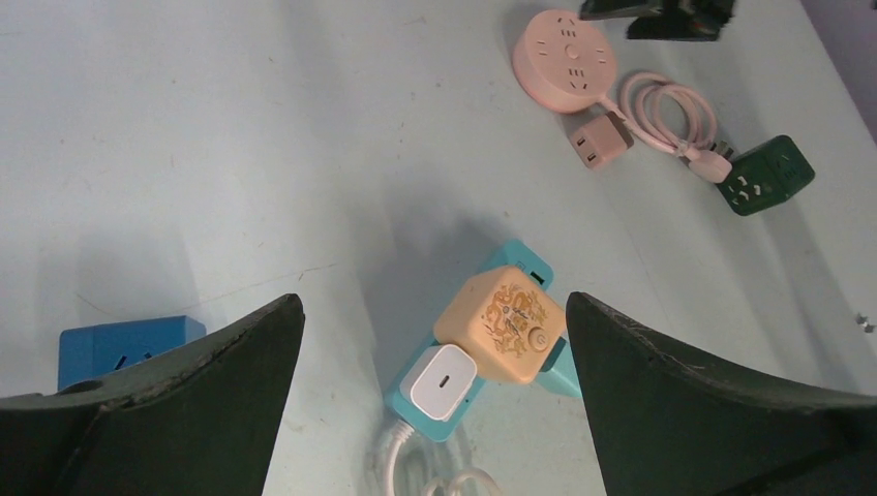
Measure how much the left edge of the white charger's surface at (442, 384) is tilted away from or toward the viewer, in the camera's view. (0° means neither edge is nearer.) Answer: 14 degrees toward.
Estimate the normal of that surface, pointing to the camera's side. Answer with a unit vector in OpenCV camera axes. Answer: x=0.24, y=-0.22, z=-0.95
